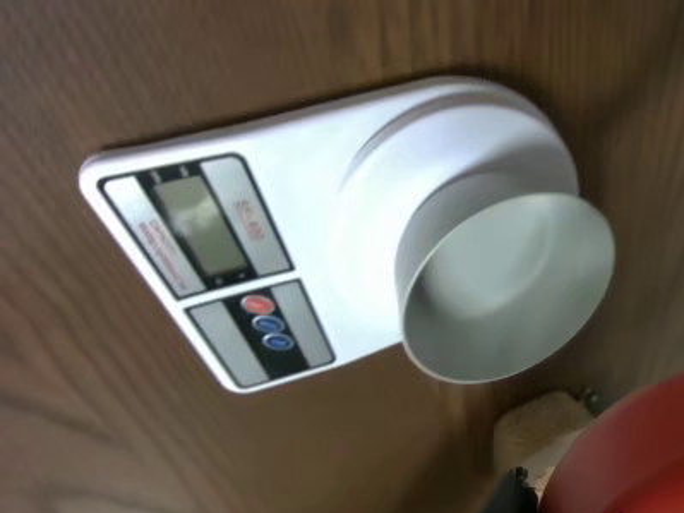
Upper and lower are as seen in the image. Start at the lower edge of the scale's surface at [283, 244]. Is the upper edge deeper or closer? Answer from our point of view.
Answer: closer
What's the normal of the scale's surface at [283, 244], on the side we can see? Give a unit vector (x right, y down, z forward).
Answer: [0.09, 0.61, -0.79]
